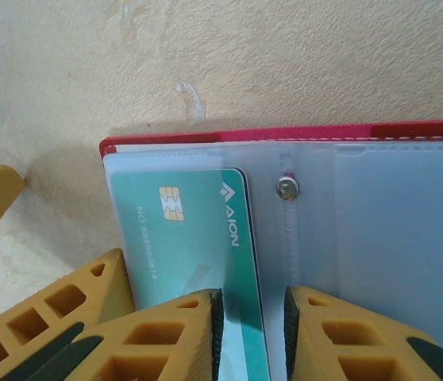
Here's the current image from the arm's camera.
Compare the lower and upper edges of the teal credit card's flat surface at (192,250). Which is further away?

The lower edge.

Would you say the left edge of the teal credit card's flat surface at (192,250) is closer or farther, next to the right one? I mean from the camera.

Farther.

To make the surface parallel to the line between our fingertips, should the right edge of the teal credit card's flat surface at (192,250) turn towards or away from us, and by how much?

Turn it 25 degrees away from us.

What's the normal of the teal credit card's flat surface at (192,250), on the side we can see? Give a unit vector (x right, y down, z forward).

x=-0.51, y=0.30, z=-0.81

